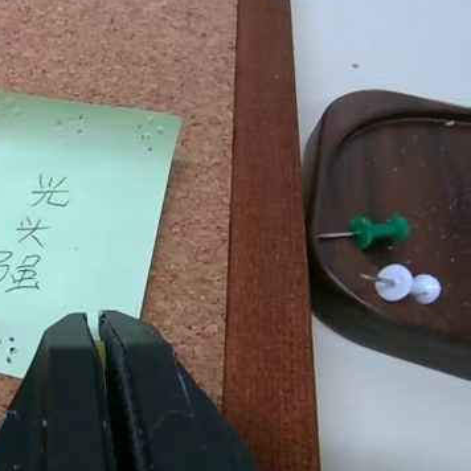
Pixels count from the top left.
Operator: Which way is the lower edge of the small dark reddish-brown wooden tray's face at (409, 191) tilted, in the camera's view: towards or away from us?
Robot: towards
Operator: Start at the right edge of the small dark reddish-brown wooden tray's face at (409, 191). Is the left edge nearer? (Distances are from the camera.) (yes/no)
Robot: yes
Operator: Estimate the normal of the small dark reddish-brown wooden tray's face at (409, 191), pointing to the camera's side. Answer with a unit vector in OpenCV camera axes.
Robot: x=0.31, y=-0.63, z=-0.71
